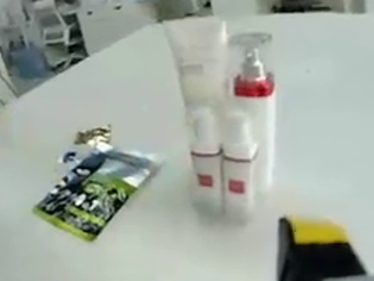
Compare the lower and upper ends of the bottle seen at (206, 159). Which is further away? the lower end
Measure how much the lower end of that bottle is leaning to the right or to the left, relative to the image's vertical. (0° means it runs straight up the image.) 4° to the right
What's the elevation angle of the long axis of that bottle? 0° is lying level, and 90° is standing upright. 85°
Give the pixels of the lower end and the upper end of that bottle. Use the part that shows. (209, 212) and (202, 107)
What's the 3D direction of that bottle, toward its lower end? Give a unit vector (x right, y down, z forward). x=0.10, y=0.87, z=0.48
